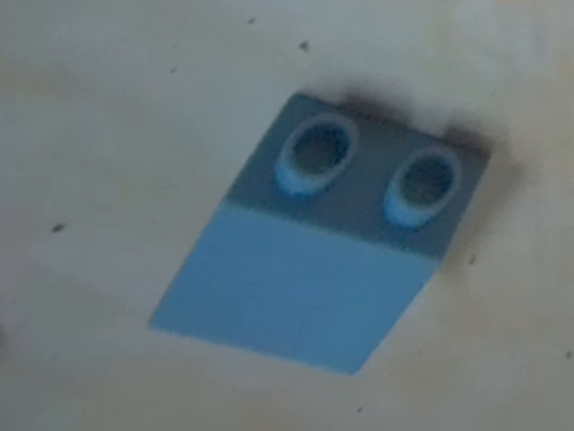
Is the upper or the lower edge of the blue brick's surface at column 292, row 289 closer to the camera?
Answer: Upper
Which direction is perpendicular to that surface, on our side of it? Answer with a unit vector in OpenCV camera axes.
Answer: [-0.37, 0.82, -0.43]
